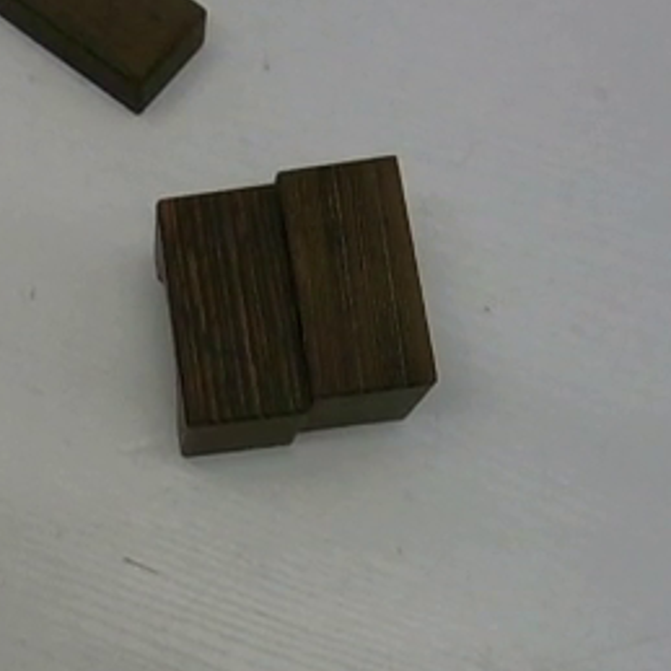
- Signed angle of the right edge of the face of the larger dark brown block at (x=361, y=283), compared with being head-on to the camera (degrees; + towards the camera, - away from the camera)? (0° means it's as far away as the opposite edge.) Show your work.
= Normal (right, down, forward): [0.18, -0.37, -0.91]
Result: -12
